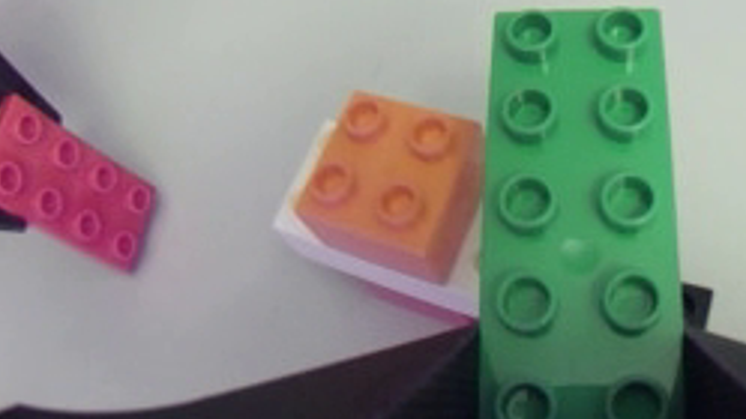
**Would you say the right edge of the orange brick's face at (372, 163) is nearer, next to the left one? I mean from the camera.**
Yes

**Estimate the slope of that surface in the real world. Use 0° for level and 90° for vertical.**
4 degrees

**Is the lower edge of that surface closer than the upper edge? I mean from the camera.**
Yes

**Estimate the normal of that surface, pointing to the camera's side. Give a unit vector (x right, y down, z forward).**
(-0.27, -0.41, -0.87)

